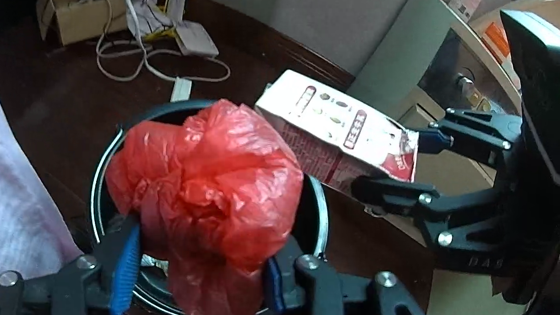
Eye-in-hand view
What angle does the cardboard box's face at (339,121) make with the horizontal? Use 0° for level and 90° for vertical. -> 14°
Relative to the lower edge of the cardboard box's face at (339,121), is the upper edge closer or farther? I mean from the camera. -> farther
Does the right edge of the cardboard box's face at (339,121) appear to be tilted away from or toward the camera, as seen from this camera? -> away
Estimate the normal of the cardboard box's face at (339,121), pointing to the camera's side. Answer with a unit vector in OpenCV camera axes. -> (0.21, -0.57, -0.79)
